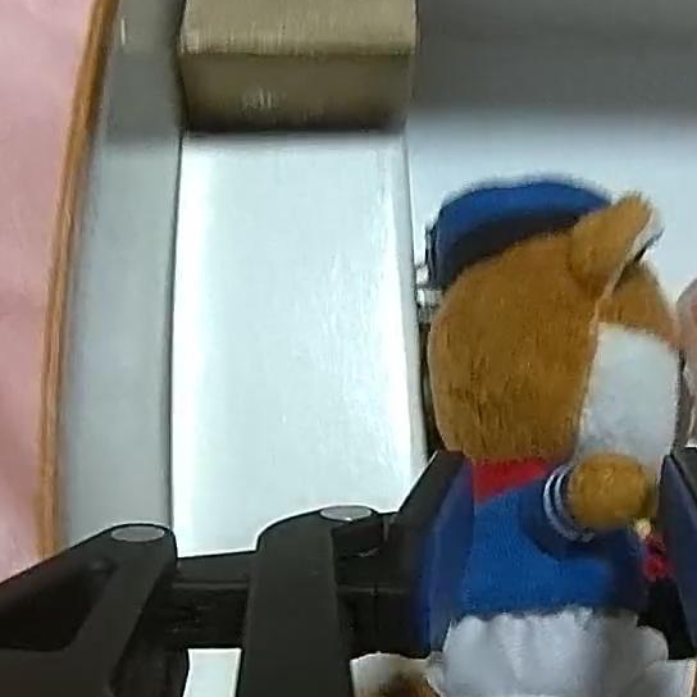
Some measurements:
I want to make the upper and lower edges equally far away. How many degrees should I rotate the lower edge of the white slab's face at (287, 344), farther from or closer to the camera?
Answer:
Turn it farther from the camera by 21°.
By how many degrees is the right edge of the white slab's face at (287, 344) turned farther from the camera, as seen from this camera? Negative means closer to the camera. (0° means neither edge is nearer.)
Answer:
-3
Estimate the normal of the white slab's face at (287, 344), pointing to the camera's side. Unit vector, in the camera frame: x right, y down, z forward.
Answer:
x=0.00, y=-0.35, z=-0.94
